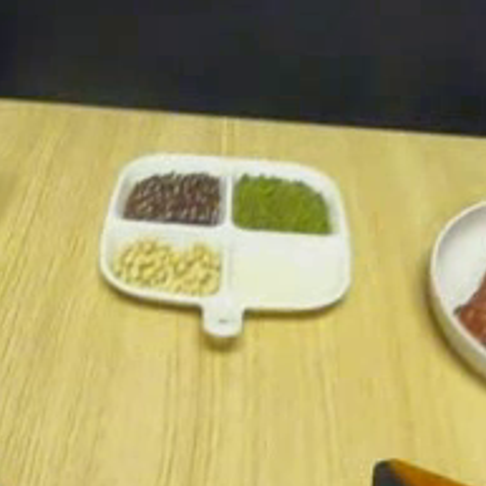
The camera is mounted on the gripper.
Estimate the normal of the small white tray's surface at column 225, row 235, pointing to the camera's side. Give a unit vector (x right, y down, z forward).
[0.07, -0.75, -0.66]
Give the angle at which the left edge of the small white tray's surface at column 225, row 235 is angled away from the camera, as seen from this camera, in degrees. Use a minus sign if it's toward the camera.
-5
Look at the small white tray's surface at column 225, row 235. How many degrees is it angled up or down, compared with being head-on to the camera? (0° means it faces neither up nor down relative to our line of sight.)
49 deg up
